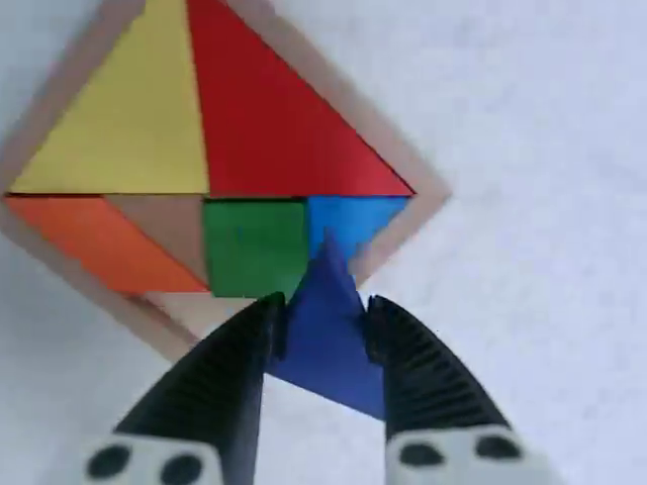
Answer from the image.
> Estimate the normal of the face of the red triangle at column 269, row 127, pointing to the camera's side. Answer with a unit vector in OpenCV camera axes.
[-0.02, 0.30, -0.95]
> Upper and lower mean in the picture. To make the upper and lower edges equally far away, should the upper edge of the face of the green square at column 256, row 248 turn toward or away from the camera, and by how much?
turn it away from the camera by 20°
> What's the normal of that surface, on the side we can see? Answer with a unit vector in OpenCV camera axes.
[-0.03, 0.33, -0.94]
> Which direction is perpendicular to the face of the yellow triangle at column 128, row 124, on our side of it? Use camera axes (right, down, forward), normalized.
[-0.04, 0.30, -0.95]
